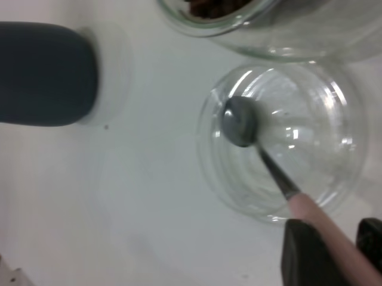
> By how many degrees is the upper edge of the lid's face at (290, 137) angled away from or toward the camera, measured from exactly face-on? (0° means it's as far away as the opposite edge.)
3° toward
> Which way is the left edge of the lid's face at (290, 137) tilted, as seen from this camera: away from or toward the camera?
away
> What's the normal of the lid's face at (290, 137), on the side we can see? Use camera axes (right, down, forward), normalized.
x=-0.74, y=0.06, z=-0.67
